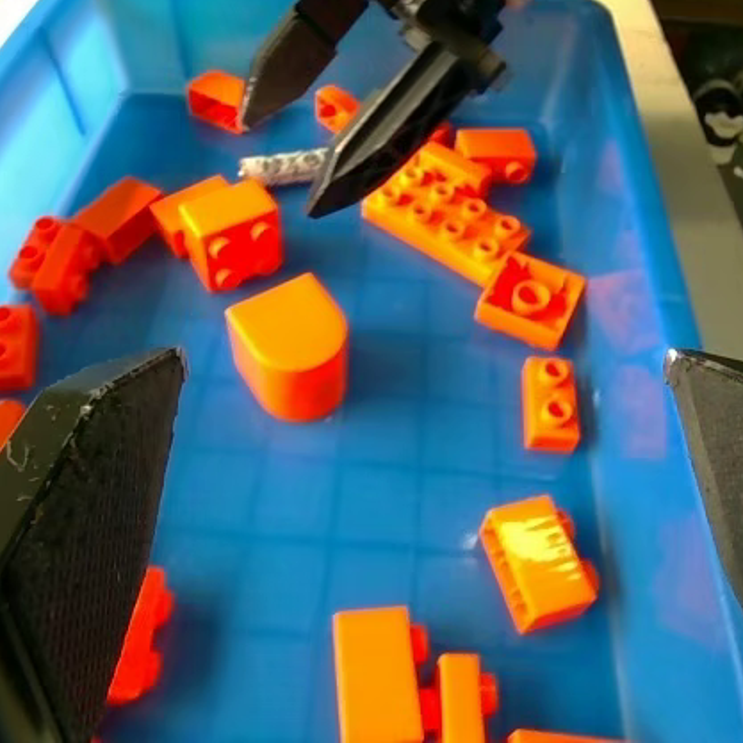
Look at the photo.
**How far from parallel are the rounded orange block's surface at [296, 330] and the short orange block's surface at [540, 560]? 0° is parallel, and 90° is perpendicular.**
5°

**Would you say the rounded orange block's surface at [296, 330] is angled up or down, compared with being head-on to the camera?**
up

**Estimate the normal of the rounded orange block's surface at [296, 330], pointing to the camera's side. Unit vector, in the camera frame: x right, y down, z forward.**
[0.03, -0.50, -0.86]

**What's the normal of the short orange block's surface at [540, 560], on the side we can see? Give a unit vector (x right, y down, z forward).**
[-0.01, -0.57, -0.82]

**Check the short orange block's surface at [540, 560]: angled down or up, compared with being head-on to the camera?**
up

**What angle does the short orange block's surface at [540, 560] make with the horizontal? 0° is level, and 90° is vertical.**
3°

